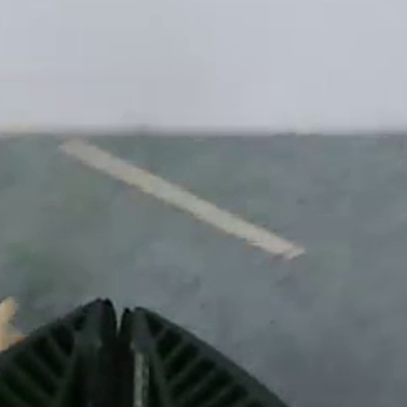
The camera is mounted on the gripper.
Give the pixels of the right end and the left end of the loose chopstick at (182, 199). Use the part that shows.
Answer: (301, 258) and (63, 140)
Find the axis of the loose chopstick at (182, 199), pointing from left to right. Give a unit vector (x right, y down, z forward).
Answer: (0.88, 0.44, -0.18)
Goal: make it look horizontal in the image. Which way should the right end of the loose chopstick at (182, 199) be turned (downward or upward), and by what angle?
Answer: Turn it upward by 26°
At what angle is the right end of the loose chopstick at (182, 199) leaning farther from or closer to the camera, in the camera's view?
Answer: Closer to the camera by 12°
